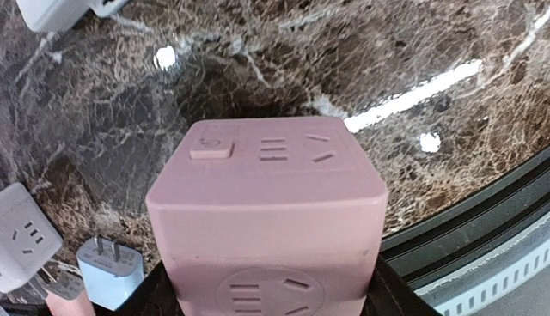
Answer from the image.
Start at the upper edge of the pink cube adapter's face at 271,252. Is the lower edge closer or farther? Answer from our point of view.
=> Farther.
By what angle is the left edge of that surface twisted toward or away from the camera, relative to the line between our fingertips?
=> 0°.
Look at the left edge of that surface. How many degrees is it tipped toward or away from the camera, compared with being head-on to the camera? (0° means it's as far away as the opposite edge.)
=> Toward the camera by 1°.
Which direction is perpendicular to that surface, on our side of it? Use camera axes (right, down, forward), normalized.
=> x=0.02, y=0.40, z=-0.92
